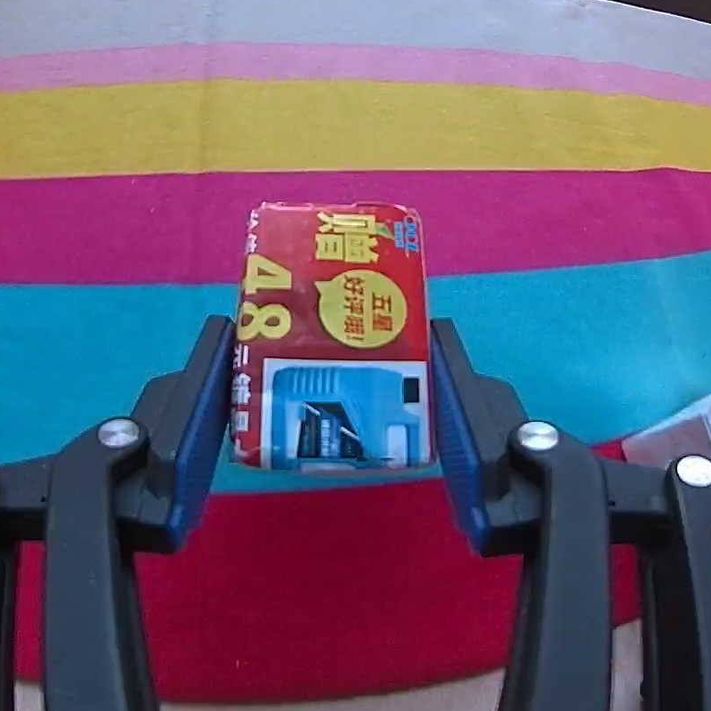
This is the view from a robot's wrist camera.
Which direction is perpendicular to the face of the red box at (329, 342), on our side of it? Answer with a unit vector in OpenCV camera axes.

(0.14, -0.22, -0.96)

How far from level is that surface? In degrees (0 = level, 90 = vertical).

3 deg

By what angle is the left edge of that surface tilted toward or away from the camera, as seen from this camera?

toward by 6 deg

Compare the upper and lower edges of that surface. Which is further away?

upper

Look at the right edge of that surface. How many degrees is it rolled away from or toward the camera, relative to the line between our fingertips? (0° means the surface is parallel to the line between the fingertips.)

away by 5 deg

